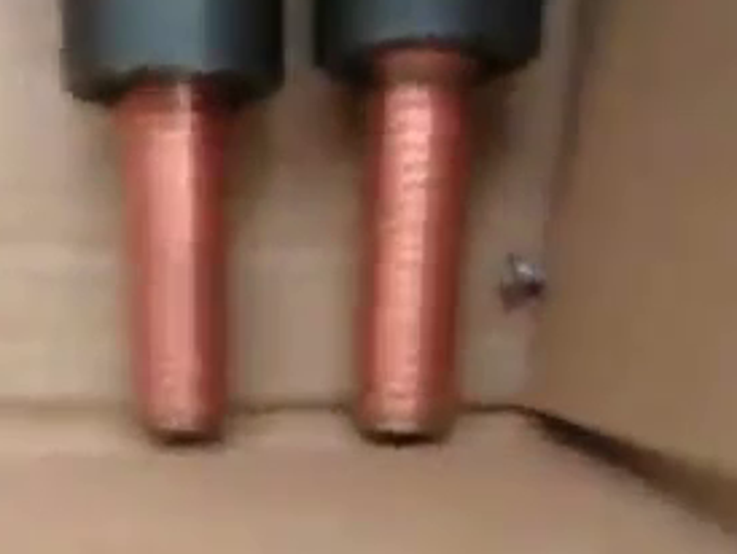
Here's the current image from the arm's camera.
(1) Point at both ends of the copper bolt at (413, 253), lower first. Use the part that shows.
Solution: (401, 438) and (426, 49)
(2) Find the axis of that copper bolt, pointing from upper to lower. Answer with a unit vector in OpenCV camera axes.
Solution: x=-0.05, y=1.00, z=-0.02
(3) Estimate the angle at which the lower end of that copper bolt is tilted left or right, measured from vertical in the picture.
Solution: 4 degrees left
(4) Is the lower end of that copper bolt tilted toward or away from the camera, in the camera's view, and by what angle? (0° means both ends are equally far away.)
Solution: 2 degrees toward
